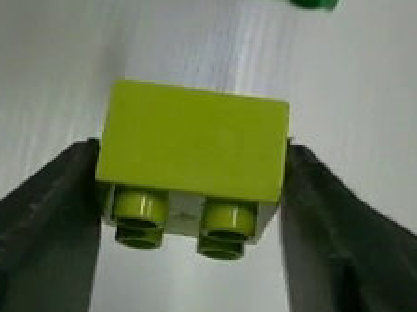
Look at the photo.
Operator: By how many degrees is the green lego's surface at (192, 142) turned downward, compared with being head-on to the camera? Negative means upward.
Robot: -15
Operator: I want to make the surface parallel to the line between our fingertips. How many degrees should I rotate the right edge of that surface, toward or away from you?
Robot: turn it toward me by 4 degrees
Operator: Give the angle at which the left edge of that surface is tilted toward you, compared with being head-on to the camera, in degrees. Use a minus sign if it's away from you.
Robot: 2
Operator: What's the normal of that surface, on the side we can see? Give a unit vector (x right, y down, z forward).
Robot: [0.05, -0.24, -0.97]
